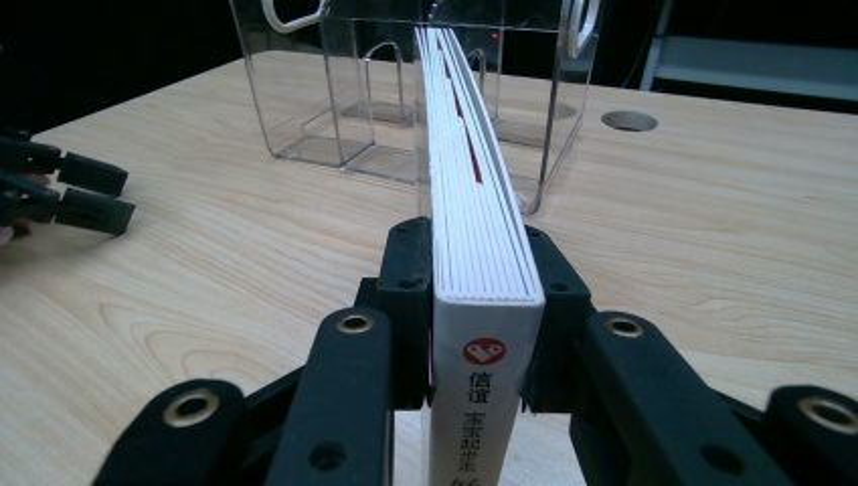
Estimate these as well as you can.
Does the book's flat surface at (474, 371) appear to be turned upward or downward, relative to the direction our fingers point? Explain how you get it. Normal (right, down, forward): [0.03, 0.53, -0.85]
Fingers: [-0.01, -0.29, 0.96]
Result: down
